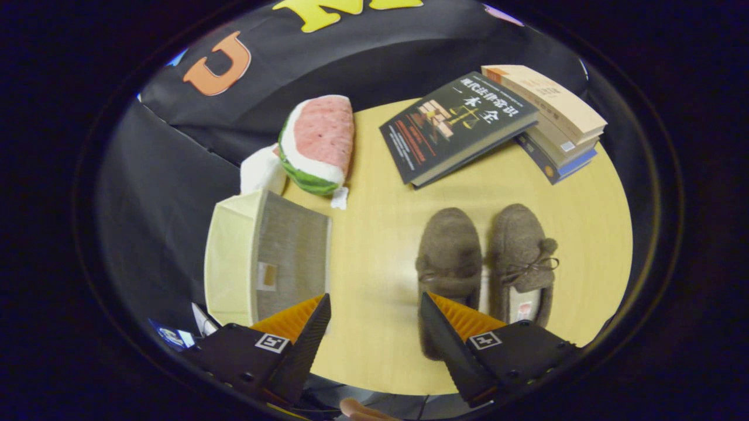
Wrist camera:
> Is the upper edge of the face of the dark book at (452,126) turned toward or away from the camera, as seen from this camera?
away
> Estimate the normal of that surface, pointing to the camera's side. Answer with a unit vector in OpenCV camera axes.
(-0.65, -0.16, -0.74)
